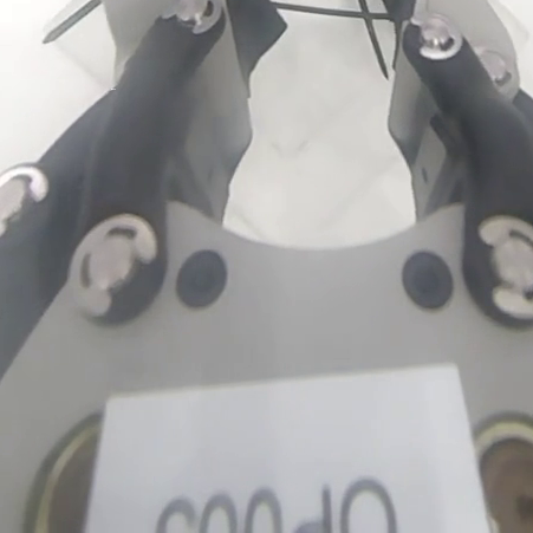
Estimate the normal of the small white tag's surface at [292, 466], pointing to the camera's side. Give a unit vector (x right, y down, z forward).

(-0.06, -0.46, -0.88)

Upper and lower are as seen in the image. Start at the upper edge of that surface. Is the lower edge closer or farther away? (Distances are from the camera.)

Closer

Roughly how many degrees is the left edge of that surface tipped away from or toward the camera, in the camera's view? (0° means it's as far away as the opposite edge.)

Away by 2°

